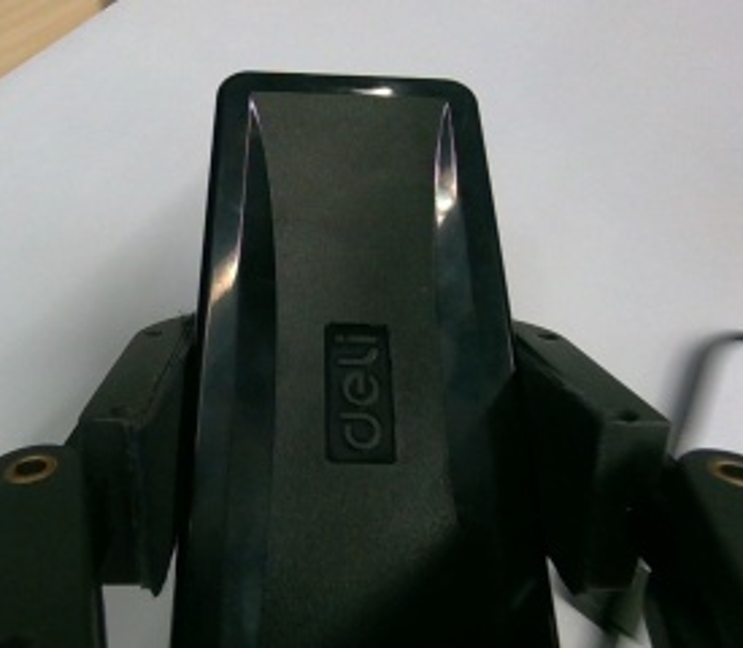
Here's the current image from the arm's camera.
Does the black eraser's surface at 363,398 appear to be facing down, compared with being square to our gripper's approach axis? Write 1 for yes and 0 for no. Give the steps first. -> Normal (right, down, forward): x=0.18, y=-0.42, z=-0.89
Fingers: x=-0.13, y=-0.30, z=0.95
Result: 0
